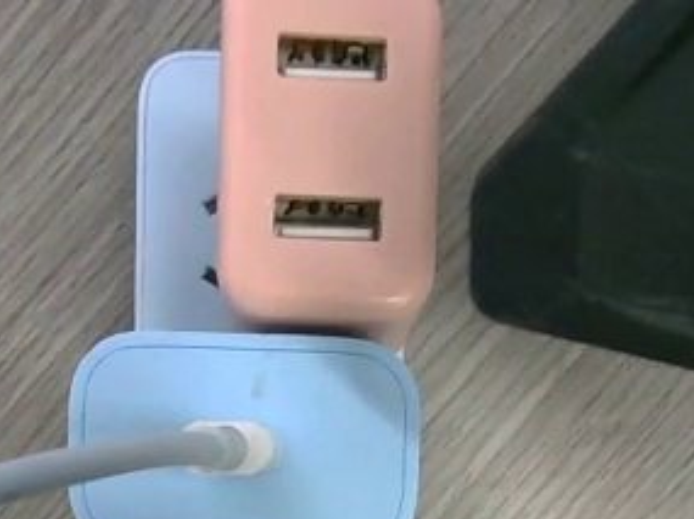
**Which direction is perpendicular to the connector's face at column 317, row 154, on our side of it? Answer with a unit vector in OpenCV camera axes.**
x=0.05, y=-0.23, z=-0.97

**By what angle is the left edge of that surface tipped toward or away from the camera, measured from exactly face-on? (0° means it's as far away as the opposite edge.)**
1 degree toward the camera.

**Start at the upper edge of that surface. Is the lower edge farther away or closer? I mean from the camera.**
Closer.

